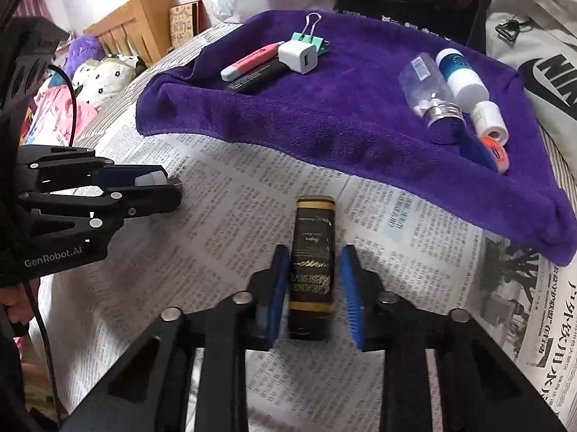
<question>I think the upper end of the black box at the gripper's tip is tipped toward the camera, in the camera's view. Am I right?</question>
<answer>No</answer>
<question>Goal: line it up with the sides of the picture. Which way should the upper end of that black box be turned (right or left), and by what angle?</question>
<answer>Turn it left by 2 deg</answer>
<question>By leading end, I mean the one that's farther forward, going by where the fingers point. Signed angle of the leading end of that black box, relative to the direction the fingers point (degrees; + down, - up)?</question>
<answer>-43</answer>
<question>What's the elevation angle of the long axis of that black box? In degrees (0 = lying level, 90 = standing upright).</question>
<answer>1 deg</answer>
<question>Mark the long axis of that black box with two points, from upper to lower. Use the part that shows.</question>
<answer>(315, 195) and (310, 340)</answer>
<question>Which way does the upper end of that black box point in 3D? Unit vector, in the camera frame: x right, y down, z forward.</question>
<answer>[0.08, -0.90, 0.44]</answer>
